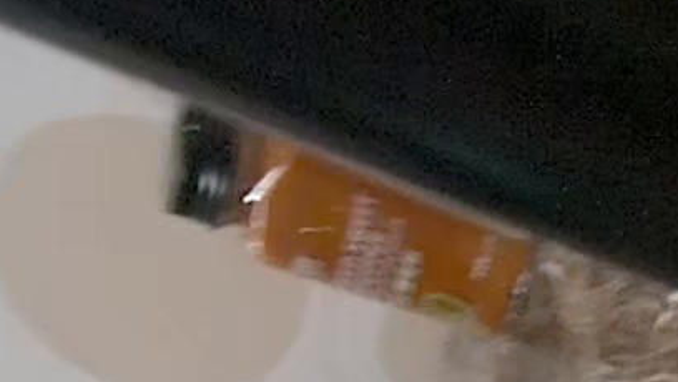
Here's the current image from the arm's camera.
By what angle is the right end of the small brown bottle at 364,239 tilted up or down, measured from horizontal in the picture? 21 degrees down
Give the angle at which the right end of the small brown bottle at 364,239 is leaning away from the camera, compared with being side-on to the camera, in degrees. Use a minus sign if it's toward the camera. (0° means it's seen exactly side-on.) 10
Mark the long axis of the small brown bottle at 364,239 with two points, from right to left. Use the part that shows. 529,303 and 169,165
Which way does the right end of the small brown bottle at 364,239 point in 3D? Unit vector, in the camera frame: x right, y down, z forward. (0.95, 0.28, 0.15)
